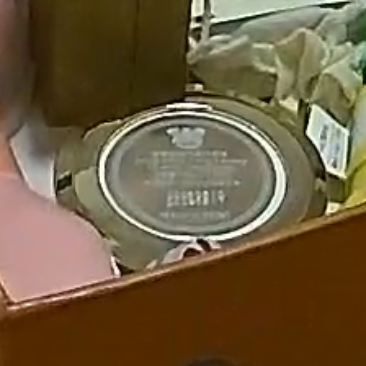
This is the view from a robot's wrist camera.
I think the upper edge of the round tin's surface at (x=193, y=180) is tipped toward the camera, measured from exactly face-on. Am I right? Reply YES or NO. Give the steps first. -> Normal (right, down, forward): (0.08, -0.71, -0.70)
Result: NO
